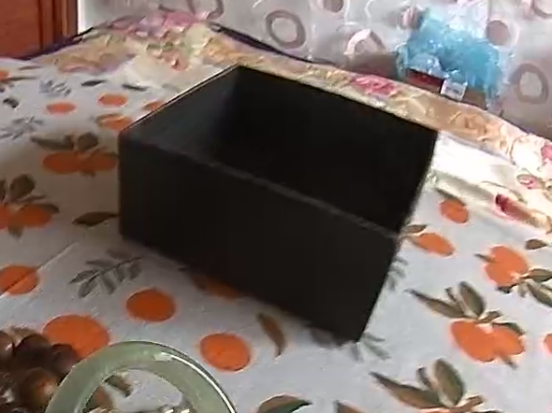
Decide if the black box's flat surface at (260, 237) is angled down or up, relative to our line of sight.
Down
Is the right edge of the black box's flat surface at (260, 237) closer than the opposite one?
Yes
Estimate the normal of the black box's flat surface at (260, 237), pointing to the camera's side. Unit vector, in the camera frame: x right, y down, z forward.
[-0.38, 0.44, -0.81]
